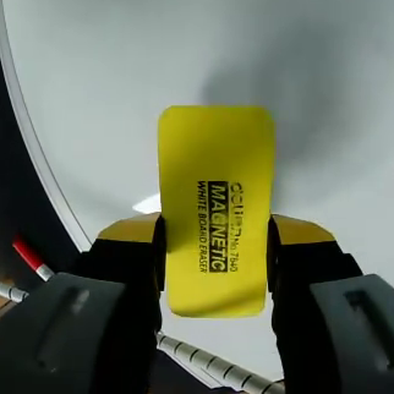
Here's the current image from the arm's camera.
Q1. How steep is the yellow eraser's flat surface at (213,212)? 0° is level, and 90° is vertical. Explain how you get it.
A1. Normal (right, down, forward): (-0.10, 0.25, -0.96)
Up: (-0.13, 0.29, -0.95)
Result: 3°.

